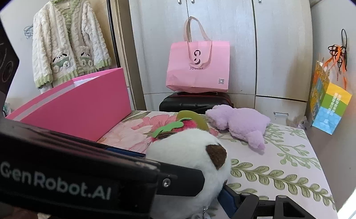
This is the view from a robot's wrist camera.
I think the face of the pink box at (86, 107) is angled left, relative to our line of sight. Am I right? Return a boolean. False
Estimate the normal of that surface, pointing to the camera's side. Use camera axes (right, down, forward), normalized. x=0.94, y=0.06, z=-0.34
